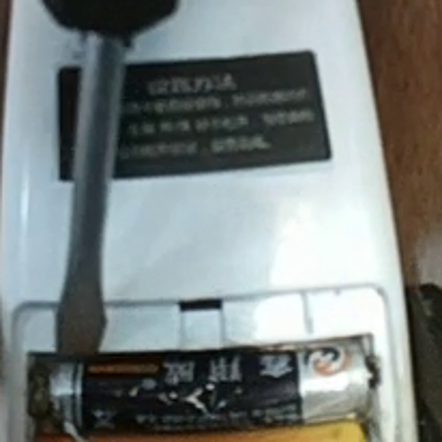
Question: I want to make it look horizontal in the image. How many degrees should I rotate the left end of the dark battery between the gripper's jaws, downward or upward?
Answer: turn it 1 degree up

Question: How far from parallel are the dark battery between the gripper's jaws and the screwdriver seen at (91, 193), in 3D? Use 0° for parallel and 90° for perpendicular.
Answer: 79 degrees

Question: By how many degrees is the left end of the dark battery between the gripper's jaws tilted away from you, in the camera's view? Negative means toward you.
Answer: 2

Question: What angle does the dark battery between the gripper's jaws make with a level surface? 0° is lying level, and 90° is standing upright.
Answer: 14 degrees

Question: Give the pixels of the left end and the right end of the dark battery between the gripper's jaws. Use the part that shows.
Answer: (29, 386) and (376, 379)

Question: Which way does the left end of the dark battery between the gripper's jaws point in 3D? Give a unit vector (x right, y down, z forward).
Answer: (-1.00, 0.03, 0.00)

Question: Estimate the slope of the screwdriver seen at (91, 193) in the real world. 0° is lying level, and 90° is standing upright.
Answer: 50 degrees

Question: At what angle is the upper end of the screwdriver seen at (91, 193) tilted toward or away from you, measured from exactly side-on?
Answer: 45 degrees toward

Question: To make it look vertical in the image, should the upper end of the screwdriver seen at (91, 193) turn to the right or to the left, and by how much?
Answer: turn it 5 degrees left

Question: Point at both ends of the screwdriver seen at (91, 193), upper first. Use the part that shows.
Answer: (106, 34) and (78, 353)

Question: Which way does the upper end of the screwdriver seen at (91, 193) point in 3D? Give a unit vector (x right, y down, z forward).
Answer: (0.17, -0.72, -0.68)

